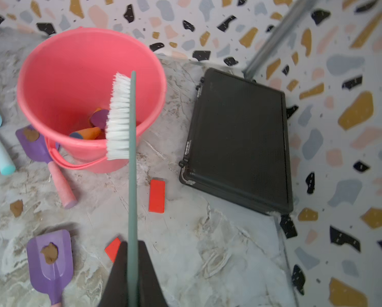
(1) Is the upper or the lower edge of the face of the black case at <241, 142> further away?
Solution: upper
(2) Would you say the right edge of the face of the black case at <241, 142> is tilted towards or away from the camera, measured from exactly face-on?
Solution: away
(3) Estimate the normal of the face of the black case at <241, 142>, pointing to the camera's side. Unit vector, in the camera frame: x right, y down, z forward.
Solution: (0.37, -0.41, -0.83)
